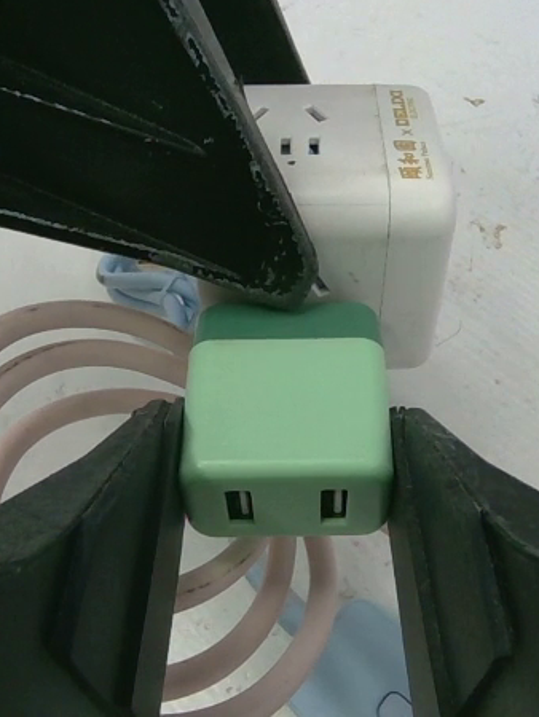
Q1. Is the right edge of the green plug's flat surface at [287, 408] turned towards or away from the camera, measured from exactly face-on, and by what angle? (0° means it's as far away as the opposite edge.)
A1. 2° towards.

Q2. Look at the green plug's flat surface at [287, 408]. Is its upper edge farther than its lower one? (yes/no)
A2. Yes.

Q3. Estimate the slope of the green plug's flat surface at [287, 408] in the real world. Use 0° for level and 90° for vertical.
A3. 11°.

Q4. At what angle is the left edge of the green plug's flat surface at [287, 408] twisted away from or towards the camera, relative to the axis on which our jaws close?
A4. 1° away.

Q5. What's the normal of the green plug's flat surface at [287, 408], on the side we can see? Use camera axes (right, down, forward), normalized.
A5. (-0.05, -0.57, -0.82)

